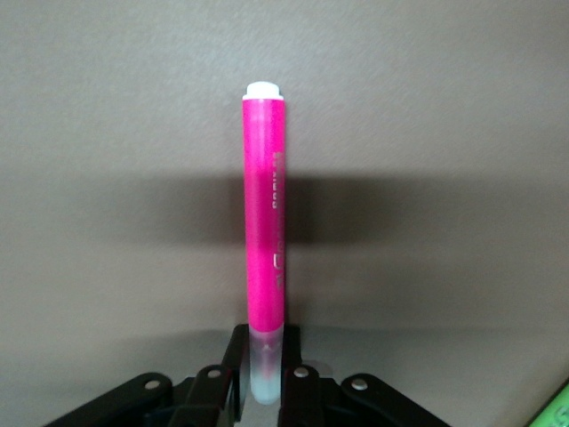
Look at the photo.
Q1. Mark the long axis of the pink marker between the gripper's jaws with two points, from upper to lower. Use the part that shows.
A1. (263, 82) and (266, 403)

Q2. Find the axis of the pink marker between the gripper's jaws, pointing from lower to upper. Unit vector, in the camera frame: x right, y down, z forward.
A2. [0.01, -0.96, -0.27]

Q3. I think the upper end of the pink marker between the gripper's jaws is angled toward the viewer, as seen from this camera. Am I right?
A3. yep

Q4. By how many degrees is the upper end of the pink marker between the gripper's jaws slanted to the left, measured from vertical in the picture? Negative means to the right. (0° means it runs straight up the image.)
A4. 0

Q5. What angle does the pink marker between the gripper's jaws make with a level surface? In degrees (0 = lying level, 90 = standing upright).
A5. 2°

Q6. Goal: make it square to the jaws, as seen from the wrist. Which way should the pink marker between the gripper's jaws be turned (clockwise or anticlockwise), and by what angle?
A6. turn it anticlockwise by 2°

